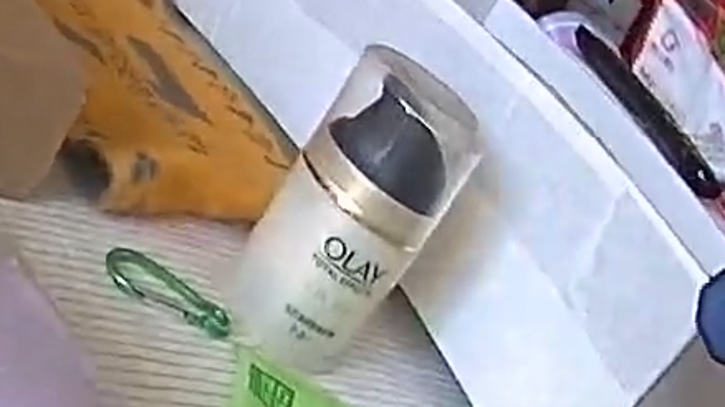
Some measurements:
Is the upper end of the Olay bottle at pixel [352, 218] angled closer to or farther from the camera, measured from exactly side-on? Closer.
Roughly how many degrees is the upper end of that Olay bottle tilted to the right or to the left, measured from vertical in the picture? Right by 32 degrees.
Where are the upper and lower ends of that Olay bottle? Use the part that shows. [436, 77] and [259, 356]
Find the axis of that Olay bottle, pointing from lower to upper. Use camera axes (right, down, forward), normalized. x=0.57, y=-0.79, z=-0.23
